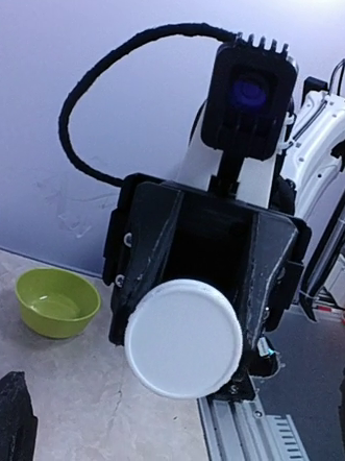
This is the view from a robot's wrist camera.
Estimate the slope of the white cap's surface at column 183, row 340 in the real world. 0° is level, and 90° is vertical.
65 deg

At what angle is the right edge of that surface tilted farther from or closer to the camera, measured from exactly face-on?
Closer by 2 deg

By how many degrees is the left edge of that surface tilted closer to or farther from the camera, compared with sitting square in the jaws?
Farther by 2 deg

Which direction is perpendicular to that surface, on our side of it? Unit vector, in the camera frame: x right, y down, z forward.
x=-0.07, y=-0.12, z=-0.99

